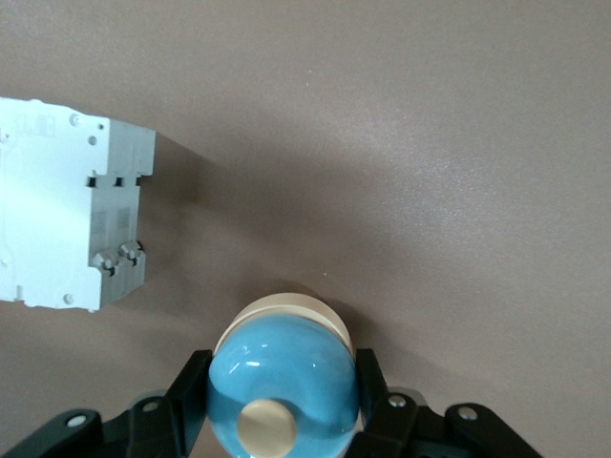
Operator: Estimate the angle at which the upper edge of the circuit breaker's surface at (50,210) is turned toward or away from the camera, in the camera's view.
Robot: 7 deg toward.
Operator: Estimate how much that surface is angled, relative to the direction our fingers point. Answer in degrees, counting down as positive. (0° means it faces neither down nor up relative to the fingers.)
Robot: 1
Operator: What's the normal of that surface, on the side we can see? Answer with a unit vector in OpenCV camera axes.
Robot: x=-0.04, y=0.14, z=-0.99
